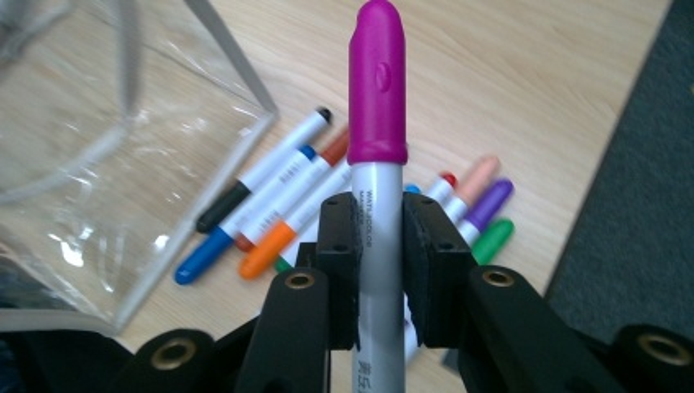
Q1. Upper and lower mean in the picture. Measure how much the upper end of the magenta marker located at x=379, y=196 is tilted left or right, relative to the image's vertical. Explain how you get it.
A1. Ends: upper x=375, y=0; lower x=383, y=392
Result: 1 degree left

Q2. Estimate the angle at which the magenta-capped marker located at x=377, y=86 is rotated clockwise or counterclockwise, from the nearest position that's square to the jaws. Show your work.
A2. Ends: upper x=380, y=0; lower x=374, y=163
Axis, lower to upper (right, down, forward): [0.04, -1.00, 0.05]
Fingers: [-0.01, -0.31, 0.95]
Result: 2 degrees clockwise

